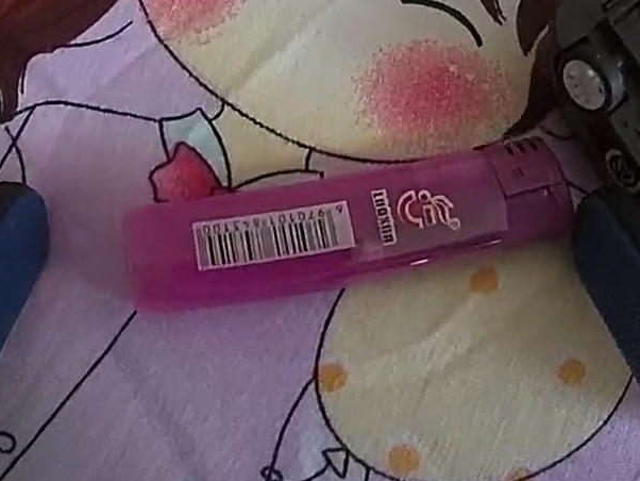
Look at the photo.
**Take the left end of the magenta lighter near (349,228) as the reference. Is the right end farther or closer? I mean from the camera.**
Farther.

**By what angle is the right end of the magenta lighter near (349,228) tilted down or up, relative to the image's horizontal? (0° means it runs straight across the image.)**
Up by 11 deg.

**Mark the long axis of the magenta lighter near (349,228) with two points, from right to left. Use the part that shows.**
(567,177) and (127,261)

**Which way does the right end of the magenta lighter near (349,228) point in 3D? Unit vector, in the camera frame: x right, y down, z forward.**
[0.97, -0.18, 0.15]

